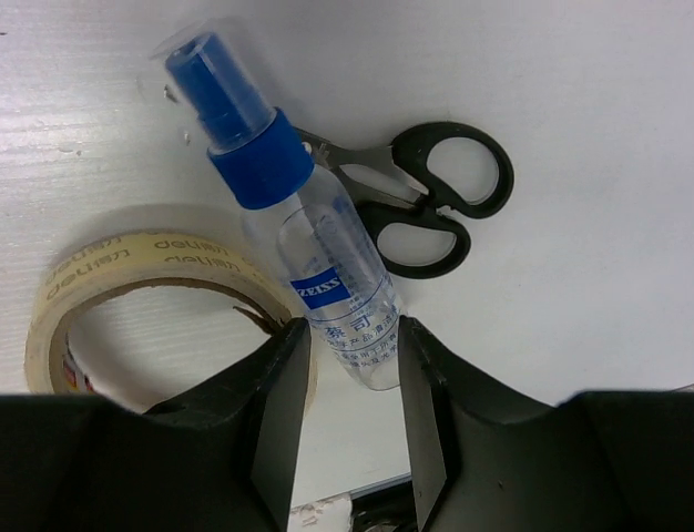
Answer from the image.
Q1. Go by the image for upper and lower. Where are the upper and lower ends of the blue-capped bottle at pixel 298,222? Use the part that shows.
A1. 188,40 and 397,384

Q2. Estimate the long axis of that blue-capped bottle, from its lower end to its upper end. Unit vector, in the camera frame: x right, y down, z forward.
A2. (-0.46, -0.78, -0.43)

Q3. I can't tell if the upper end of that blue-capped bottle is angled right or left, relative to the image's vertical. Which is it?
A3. Left.

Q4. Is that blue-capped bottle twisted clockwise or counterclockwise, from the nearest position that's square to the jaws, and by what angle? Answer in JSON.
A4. {"direction": "counterclockwise", "degrees": 27}

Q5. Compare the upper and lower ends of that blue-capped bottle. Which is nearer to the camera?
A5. Upper.

